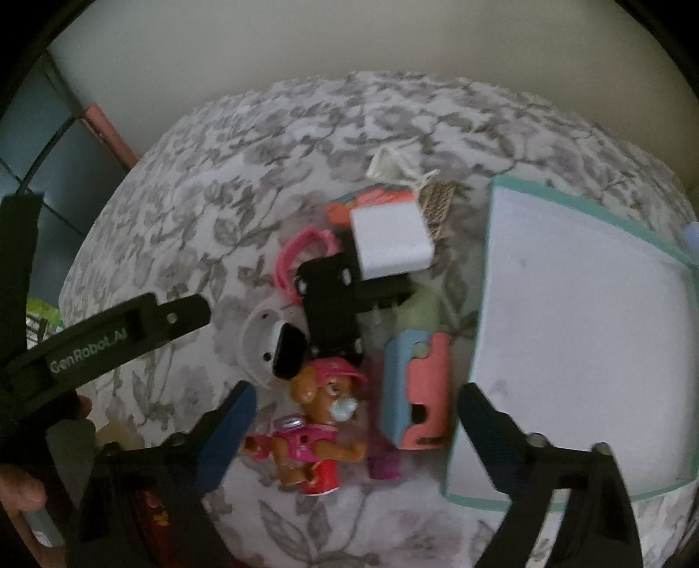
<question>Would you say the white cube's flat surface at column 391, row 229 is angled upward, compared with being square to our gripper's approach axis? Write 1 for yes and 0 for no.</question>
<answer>1</answer>
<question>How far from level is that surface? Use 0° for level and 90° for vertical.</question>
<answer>9 degrees</answer>
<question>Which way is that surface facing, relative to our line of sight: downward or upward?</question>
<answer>Up</answer>
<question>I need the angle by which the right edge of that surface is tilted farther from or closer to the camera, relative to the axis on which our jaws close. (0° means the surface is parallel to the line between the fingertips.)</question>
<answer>6 degrees closer</answer>
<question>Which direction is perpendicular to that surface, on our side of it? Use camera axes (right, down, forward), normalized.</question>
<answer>(-0.11, -0.35, -0.93)</answer>
